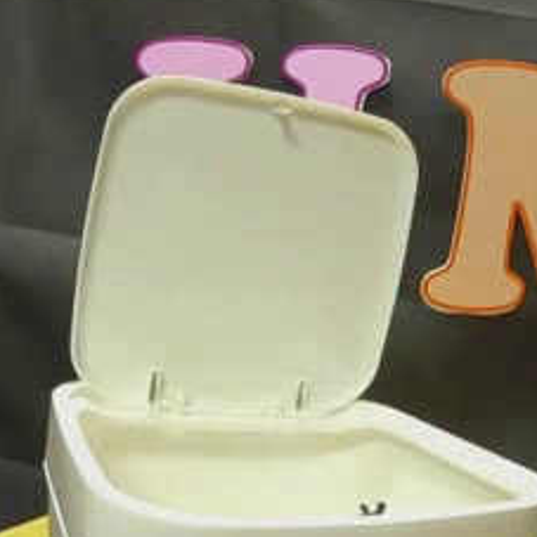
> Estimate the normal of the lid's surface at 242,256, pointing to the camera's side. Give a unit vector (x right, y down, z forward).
(0.34, 0.18, -0.92)
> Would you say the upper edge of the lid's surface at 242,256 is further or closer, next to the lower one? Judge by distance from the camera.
Closer
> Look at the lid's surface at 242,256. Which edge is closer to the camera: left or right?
Left
